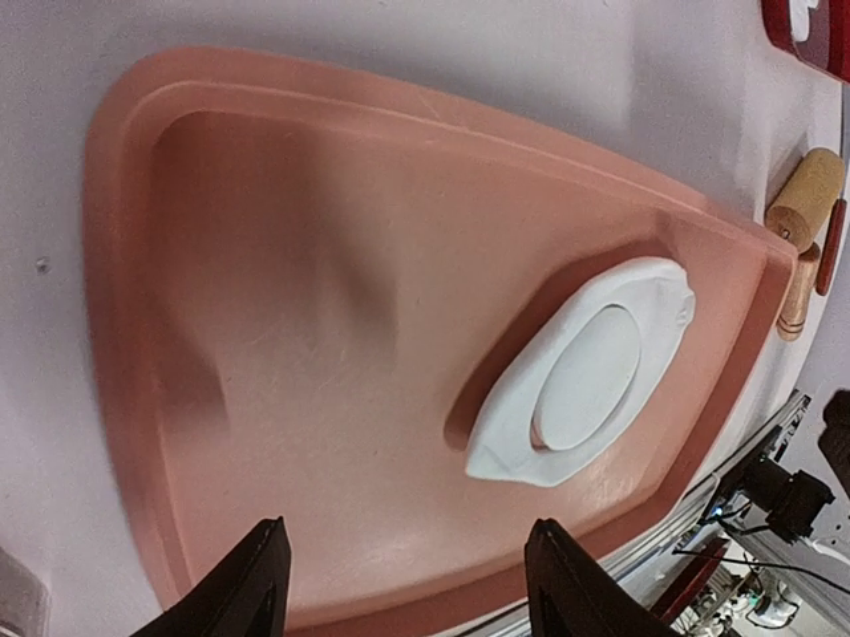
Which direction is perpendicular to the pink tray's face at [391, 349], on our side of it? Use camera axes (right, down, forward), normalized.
[0.46, 0.40, -0.80]
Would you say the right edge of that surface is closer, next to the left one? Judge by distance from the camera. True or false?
false
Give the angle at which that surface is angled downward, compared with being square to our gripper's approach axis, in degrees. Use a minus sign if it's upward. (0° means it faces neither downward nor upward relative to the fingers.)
0
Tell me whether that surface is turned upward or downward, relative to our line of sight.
down
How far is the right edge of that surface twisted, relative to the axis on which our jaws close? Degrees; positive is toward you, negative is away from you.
-26
